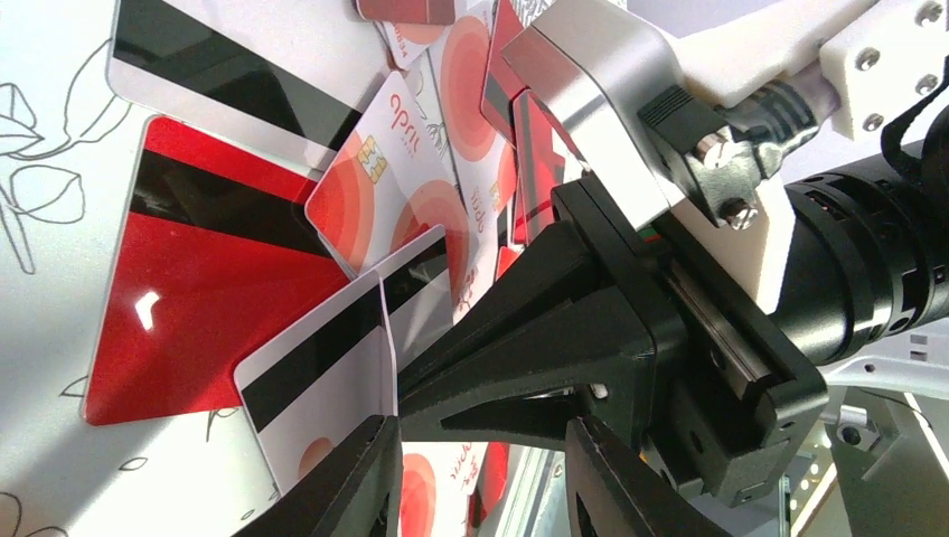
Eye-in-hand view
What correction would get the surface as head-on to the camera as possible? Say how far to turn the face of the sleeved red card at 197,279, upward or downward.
Turn it 9 degrees upward
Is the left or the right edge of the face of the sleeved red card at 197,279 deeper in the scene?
The right edge
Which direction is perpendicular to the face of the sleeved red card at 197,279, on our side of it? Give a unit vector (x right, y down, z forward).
[0.90, 0.12, -0.42]
